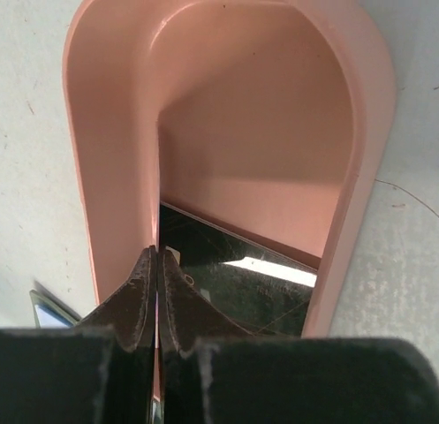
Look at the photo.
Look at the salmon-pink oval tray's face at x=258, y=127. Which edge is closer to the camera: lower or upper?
upper
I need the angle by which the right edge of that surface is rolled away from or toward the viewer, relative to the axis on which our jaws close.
38° toward
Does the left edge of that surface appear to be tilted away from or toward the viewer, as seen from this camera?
away
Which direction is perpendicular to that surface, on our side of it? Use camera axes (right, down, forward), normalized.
(-0.50, 0.39, -0.77)
